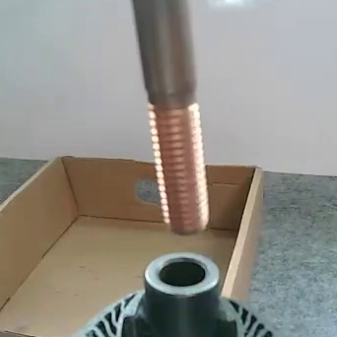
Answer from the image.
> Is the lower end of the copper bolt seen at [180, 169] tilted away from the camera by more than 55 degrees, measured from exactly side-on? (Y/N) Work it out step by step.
Ends: lower [188, 234]; upper [172, 102]
Axis, upper to lower (right, down, forward): x=0.11, y=0.80, z=0.59
Result: N
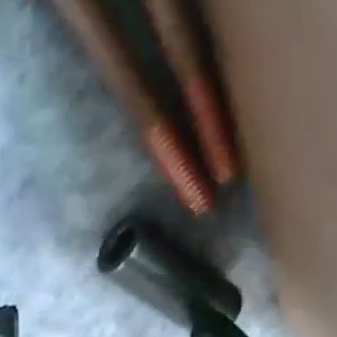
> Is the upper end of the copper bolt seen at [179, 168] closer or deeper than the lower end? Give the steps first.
Ends: upper [153, 124]; lower [206, 211]
Axis, lower to upper (right, down, forward): x=-0.48, y=-0.77, z=-0.42
Result: closer
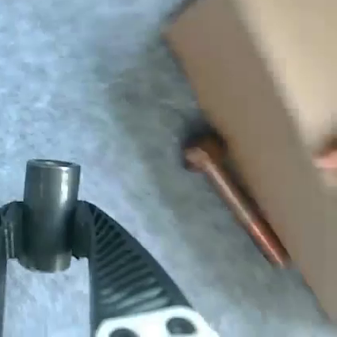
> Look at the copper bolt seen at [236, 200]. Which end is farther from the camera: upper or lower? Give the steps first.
Ends: lower [284, 266]; upper [194, 142]
Axis, upper to lower (right, down, forward): x=0.55, y=0.75, z=0.37
Result: lower
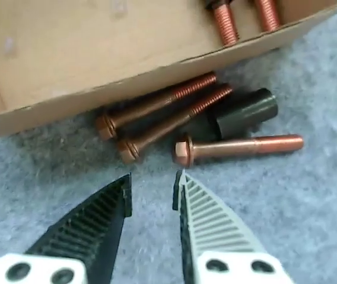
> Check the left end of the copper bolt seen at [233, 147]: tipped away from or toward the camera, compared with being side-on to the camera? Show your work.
Ends: left [172, 153]; right [303, 141]
Axis, right to left (right, down, forward): x=-0.99, y=0.09, z=-0.12
Result: toward
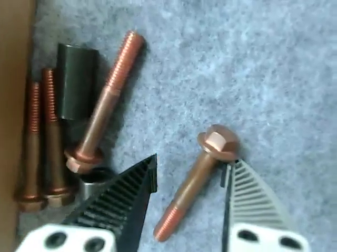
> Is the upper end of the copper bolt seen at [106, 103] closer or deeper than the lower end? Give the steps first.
Ends: upper [135, 32]; lower [78, 173]
Axis, lower to upper (right, down, forward): x=0.42, y=-0.87, z=-0.25
Result: closer
